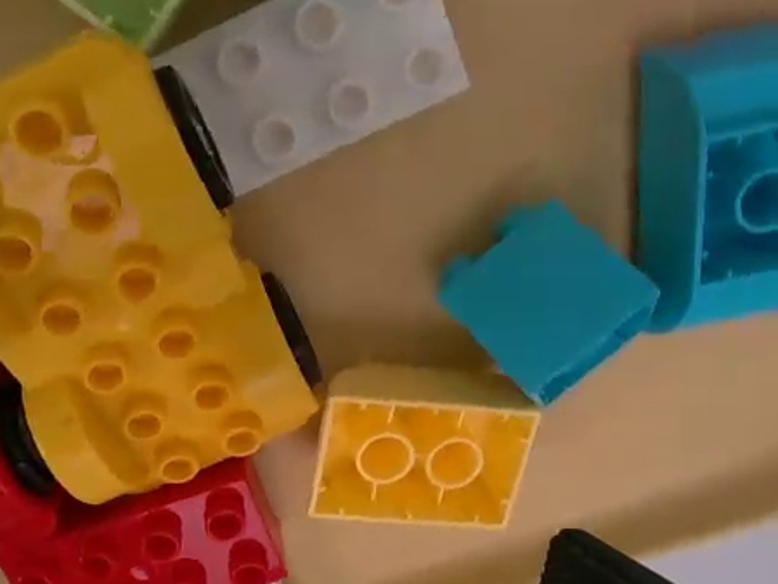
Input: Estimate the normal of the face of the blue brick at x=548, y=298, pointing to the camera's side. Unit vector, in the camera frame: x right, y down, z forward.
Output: x=-0.29, y=-0.25, z=-0.92
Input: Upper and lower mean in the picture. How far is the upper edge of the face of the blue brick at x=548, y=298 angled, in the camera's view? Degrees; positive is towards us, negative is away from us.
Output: -14
